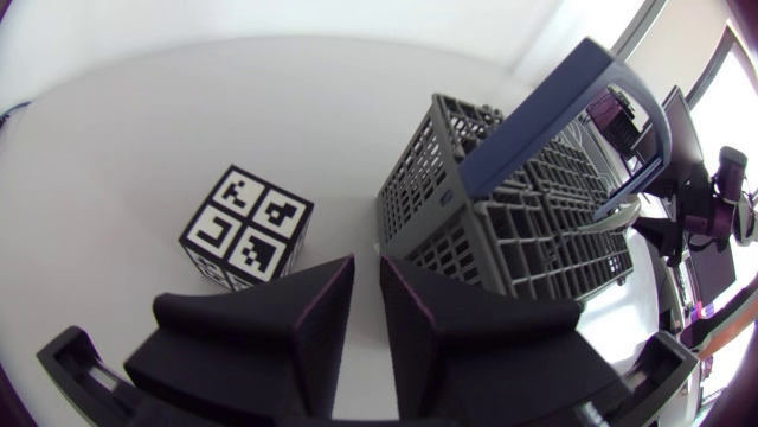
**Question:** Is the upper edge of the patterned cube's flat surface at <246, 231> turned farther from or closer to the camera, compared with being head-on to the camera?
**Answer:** farther from the camera

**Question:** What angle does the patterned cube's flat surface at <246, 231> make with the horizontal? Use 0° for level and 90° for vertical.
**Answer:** 1 degree

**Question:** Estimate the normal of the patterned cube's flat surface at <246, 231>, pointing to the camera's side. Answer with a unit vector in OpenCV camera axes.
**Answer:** (0.36, -0.48, -0.80)

